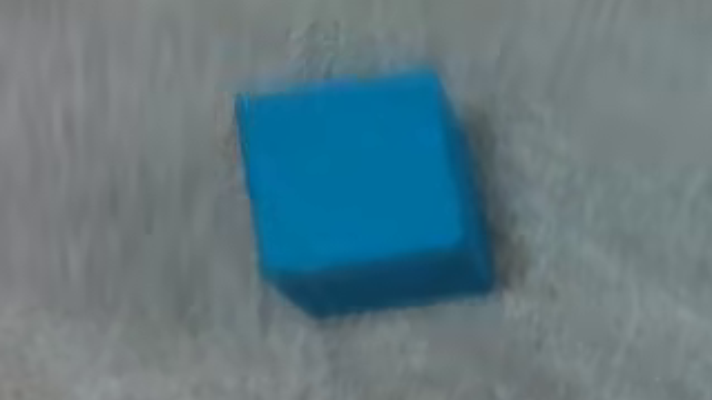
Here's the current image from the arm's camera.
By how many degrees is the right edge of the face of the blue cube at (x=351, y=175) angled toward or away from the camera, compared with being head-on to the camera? toward by 10 deg
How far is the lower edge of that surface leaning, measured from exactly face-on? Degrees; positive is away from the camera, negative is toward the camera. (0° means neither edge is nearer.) -15
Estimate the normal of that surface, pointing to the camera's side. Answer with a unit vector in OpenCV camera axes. [-0.17, -0.24, -0.96]
